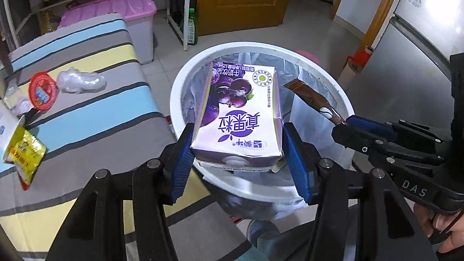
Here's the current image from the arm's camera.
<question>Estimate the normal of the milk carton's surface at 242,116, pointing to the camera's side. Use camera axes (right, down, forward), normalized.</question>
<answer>(0.07, -0.42, -0.90)</answer>
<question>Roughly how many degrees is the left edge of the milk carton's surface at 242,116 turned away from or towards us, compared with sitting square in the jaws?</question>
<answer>towards by 5°</answer>
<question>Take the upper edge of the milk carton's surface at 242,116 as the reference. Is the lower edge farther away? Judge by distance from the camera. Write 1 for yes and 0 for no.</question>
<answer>0</answer>
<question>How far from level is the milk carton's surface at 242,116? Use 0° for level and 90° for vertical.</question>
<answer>9°</answer>
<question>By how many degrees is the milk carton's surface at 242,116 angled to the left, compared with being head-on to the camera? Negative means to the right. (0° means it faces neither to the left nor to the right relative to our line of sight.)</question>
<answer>-8</answer>
